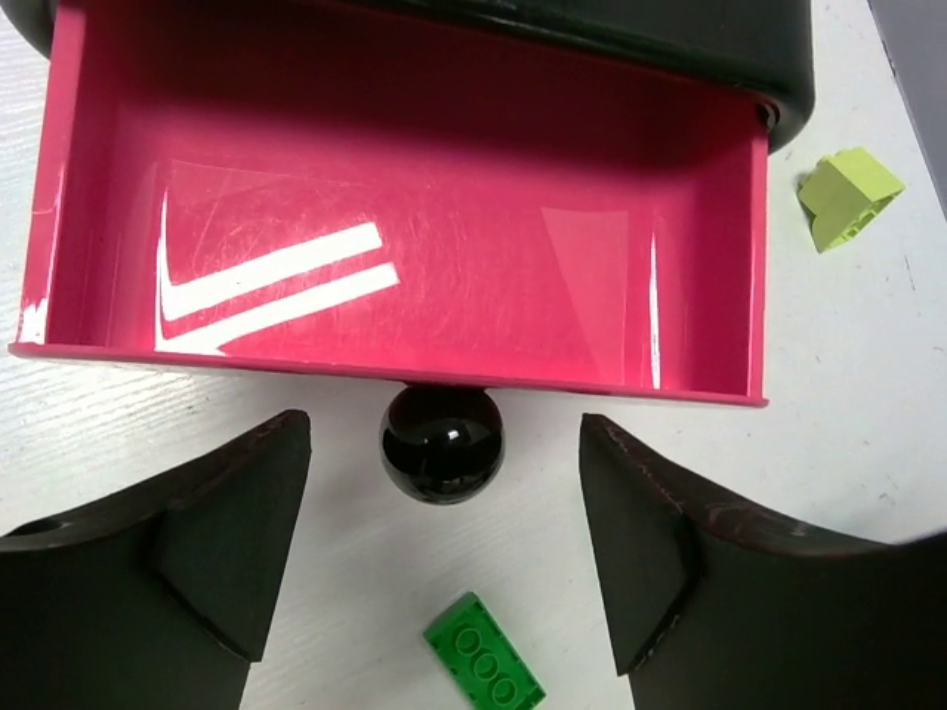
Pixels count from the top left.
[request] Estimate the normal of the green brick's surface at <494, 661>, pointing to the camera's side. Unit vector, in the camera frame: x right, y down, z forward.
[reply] [0.21, -0.02, -0.98]
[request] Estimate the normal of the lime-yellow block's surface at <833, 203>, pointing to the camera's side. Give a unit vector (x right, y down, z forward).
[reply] [-0.88, 0.37, -0.31]
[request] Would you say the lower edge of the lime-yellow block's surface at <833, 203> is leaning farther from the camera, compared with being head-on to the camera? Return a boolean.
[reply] true
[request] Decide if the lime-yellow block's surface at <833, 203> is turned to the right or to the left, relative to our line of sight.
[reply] to the left
